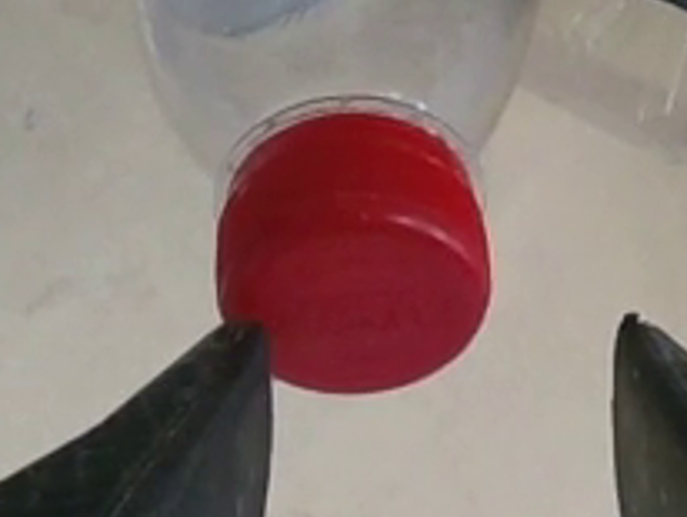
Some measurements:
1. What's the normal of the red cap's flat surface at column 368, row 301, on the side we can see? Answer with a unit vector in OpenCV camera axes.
(0.05, 0.66, -0.75)
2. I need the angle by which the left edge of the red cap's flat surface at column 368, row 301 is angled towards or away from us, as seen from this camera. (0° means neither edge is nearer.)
5° towards
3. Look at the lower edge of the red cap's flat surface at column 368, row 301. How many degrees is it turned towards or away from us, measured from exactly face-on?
43° away
